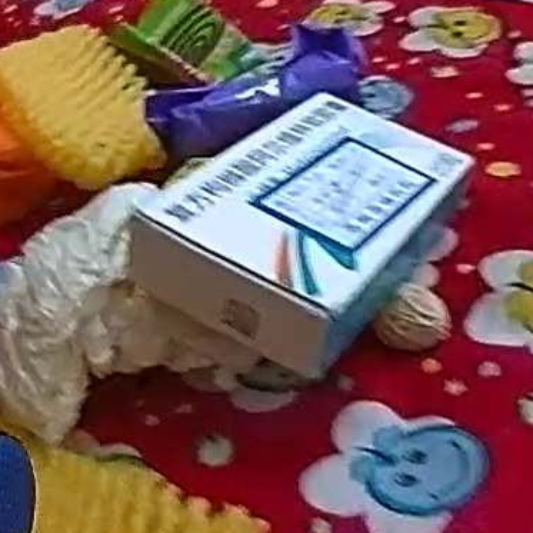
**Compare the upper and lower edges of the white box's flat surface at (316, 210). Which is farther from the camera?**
the upper edge

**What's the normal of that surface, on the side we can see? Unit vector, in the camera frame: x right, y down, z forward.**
[0.16, -0.78, -0.61]

